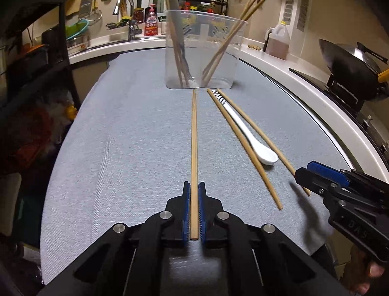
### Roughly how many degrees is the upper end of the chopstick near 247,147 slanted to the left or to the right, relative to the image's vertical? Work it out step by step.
Ends: upper 207,89; lower 281,209
Result: 32° left.

